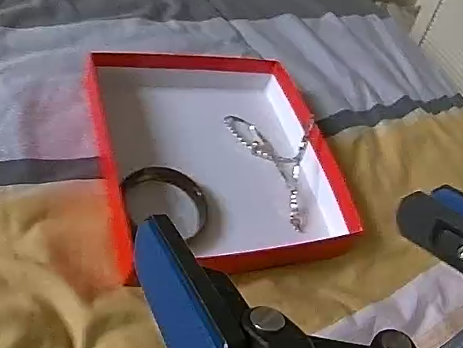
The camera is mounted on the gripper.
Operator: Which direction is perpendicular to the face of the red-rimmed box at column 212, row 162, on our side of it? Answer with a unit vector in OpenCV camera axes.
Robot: [0.39, -0.59, -0.70]
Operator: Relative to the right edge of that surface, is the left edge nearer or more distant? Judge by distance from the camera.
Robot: nearer
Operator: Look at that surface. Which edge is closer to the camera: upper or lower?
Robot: the lower edge
